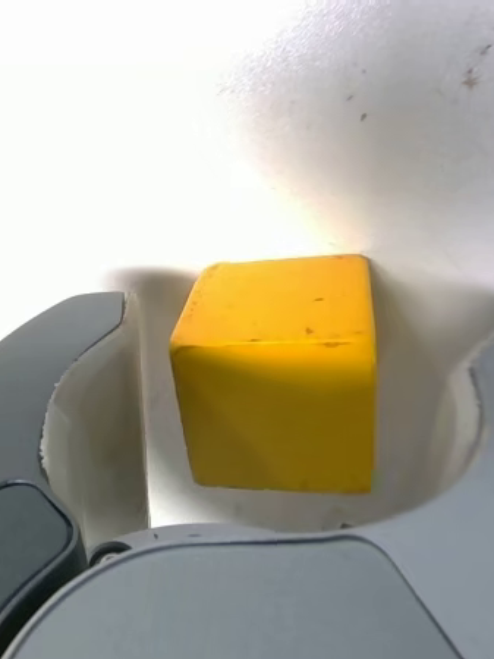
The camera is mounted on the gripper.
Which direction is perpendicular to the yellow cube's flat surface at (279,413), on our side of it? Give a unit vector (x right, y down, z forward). (-0.13, 0.48, -0.87)
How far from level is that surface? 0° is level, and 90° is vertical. 1 deg
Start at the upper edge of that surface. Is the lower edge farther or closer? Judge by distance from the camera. Farther
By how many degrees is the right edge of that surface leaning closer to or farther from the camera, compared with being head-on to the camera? Closer by 7 deg
